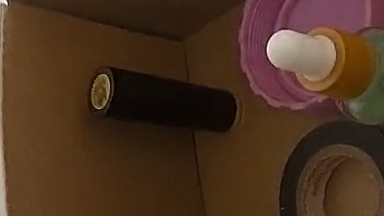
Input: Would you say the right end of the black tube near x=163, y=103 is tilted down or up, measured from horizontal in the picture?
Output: Down.
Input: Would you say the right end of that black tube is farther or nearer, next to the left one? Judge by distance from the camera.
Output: Farther.
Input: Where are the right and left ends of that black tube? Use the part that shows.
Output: x=238, y=117 and x=88, y=88
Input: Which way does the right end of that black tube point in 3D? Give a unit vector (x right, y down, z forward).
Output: (0.76, 0.15, 0.63)
